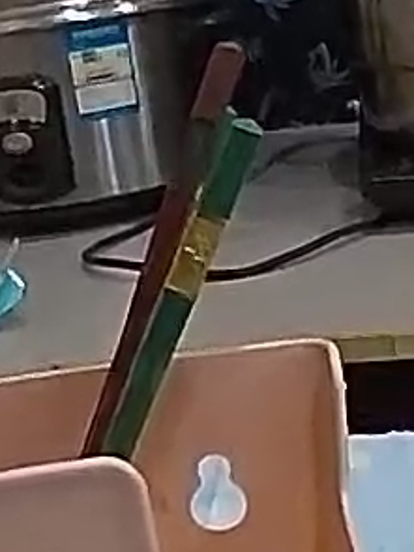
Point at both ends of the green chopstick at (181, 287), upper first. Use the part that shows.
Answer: (250, 118) and (116, 458)
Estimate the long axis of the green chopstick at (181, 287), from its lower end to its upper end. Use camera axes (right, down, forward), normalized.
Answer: (0.34, -0.89, -0.31)
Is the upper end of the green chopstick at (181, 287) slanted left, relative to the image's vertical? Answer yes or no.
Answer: No.
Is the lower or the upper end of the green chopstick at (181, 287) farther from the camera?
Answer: The lower end.
